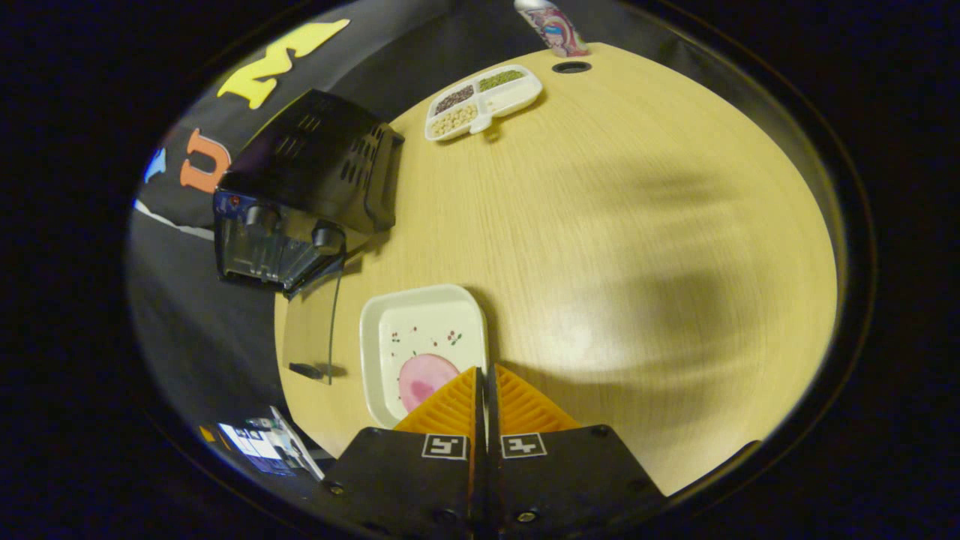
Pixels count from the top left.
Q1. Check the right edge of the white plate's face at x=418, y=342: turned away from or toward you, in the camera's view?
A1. Toward me

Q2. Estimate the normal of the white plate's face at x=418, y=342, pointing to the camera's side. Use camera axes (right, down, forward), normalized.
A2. (-0.51, -0.25, -0.82)

